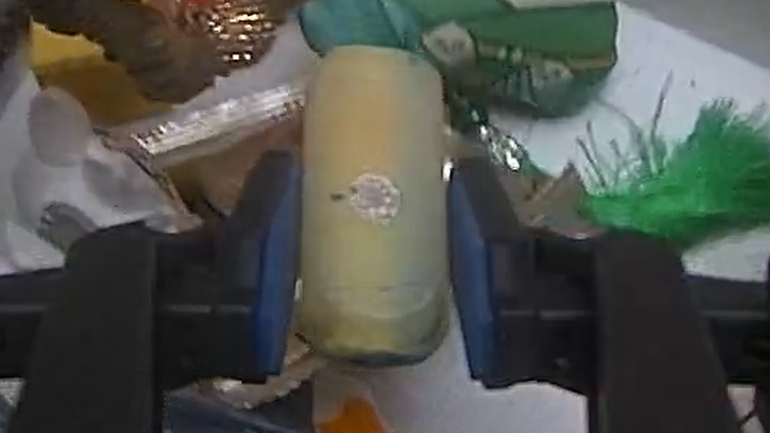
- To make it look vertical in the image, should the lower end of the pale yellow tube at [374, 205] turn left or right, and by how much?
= 0 deg
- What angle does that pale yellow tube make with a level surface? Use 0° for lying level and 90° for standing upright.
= 6 deg
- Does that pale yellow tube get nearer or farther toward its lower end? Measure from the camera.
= Nearer
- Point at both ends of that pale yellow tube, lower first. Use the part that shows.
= [375, 364] and [373, 47]
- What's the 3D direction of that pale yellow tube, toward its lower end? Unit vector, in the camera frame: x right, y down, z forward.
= [0.01, 0.88, -0.47]
